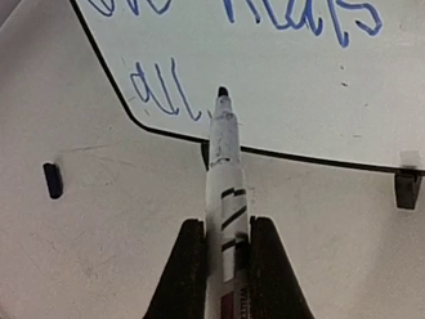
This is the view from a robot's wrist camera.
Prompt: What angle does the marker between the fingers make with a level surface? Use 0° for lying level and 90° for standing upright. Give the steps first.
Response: Ends: upper (x=225, y=88); lower (x=230, y=318)
Axis, lower to upper (right, down, forward): (0.01, -0.72, 0.69)
Up: (-0.42, -0.38, -0.83)
Result: 18°

